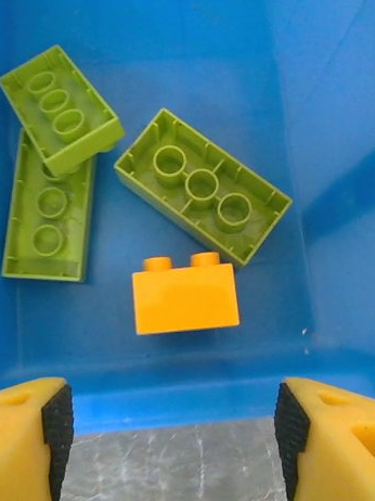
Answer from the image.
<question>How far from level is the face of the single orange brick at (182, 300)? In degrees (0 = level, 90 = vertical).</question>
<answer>2 degrees</answer>
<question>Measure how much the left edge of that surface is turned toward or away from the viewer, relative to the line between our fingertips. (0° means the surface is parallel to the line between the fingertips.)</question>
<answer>0 degrees</answer>
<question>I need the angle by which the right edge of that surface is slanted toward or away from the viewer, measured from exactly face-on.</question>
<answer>away by 1 degree</answer>
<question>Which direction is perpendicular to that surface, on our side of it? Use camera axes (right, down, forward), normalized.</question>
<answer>x=0.03, y=-0.13, z=-0.99</answer>
